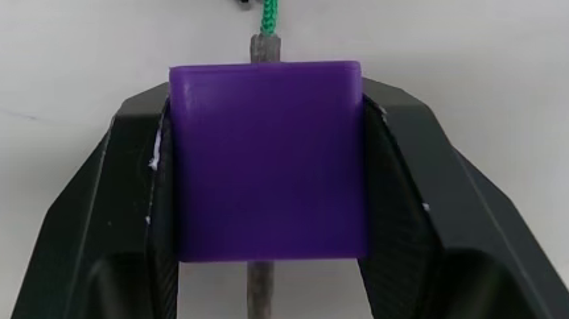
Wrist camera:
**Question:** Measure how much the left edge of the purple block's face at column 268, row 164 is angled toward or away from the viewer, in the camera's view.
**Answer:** Toward by 5 degrees

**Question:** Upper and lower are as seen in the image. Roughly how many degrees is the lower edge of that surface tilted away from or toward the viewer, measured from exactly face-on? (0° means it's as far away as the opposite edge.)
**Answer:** Away by 7 degrees

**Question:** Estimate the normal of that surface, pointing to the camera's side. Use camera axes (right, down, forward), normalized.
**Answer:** x=0.11, y=0.11, z=-0.99

